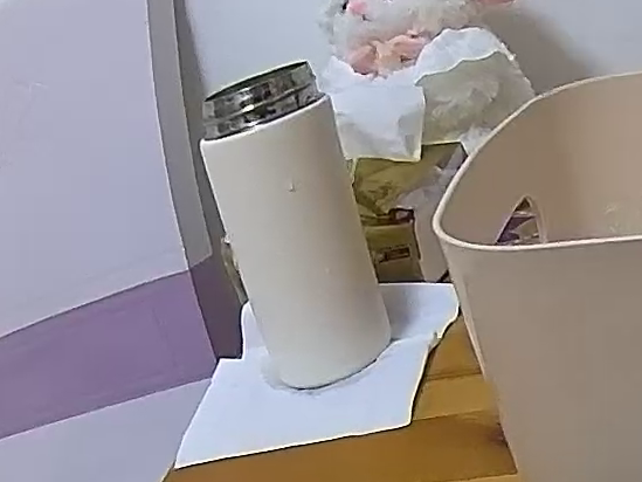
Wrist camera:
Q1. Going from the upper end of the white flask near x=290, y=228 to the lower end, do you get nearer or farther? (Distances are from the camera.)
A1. farther

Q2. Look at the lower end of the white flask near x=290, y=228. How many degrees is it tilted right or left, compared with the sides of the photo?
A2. 15° right

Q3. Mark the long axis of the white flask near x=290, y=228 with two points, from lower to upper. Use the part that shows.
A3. x=335, y=380 and x=253, y=76

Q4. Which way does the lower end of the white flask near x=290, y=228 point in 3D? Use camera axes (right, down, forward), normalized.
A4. [0.28, 0.92, 0.28]

